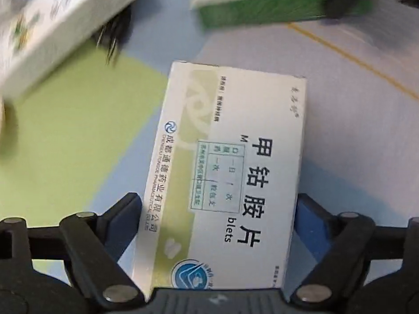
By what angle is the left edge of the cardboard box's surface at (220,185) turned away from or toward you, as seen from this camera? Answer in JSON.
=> {"direction": "away", "degrees": 2}
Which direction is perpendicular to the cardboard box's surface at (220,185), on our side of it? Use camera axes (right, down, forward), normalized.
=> (-0.07, -0.19, -0.98)
